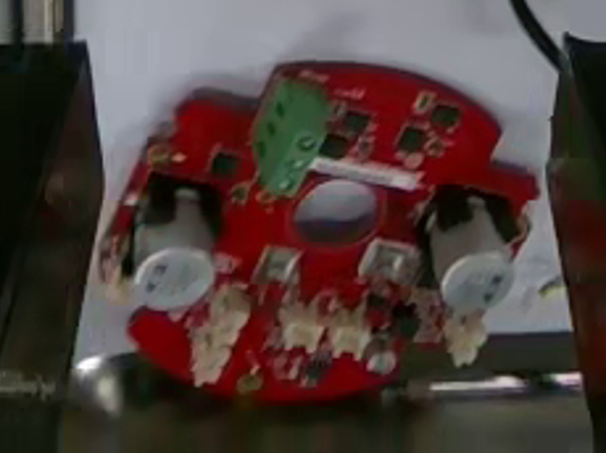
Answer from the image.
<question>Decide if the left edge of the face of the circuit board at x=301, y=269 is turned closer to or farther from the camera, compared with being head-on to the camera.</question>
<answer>closer</answer>
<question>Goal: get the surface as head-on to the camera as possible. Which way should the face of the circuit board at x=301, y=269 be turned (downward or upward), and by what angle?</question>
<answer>turn it 49° up</answer>
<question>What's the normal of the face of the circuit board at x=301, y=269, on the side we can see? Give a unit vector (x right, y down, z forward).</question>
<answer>[0.14, 0.72, -0.68]</answer>
